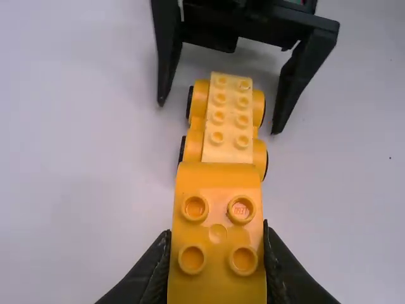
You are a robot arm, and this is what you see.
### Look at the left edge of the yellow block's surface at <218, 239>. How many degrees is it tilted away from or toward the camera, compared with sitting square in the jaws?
toward by 1°

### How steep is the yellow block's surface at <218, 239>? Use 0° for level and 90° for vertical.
10°

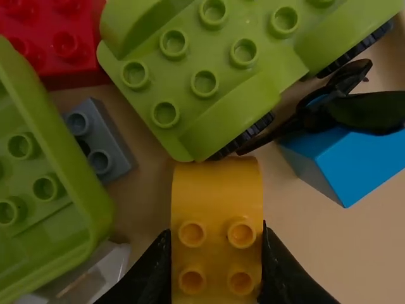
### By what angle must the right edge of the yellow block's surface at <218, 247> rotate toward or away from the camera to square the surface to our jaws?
turn it away from the camera by 1°

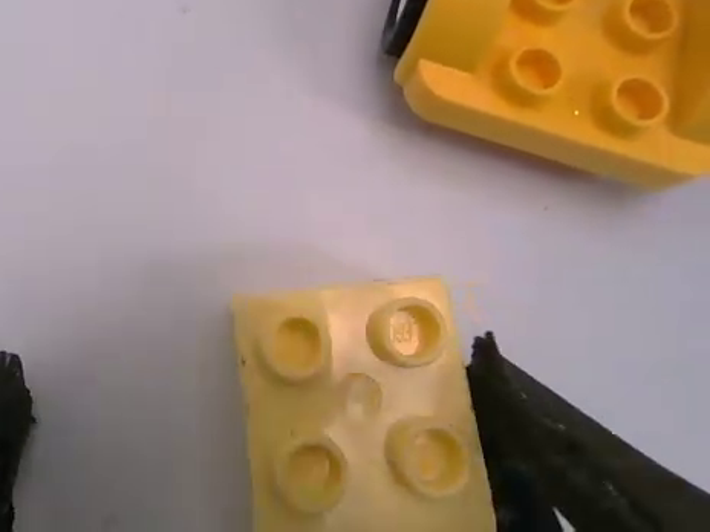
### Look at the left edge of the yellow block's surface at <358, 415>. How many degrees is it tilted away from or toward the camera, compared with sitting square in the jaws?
toward by 3°

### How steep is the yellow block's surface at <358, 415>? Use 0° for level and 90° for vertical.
2°

